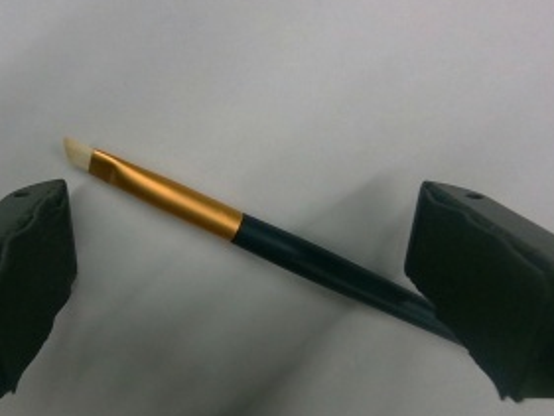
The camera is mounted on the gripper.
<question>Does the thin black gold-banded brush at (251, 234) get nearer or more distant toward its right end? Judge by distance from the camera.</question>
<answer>More distant.</answer>
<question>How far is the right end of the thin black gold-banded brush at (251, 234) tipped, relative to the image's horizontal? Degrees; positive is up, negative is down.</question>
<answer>-25</answer>
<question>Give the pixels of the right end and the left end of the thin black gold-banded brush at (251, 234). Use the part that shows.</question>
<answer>(458, 330) and (62, 147)</answer>
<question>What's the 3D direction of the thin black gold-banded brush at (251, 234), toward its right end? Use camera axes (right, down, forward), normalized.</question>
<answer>(0.87, 0.42, 0.26)</answer>
